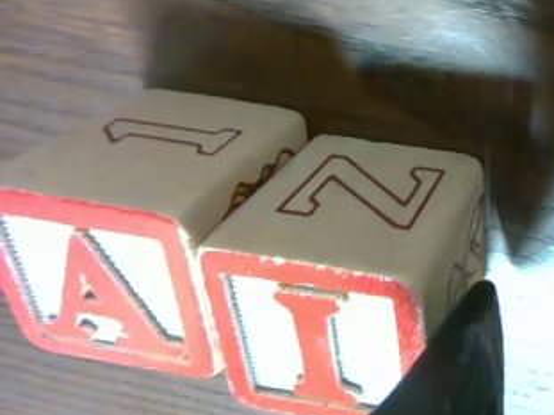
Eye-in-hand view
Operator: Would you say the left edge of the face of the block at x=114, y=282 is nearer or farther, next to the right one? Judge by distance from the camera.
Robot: Farther.
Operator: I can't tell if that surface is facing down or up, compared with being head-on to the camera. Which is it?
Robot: Down.
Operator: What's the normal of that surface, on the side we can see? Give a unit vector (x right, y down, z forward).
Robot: (-0.48, 0.54, -0.69)
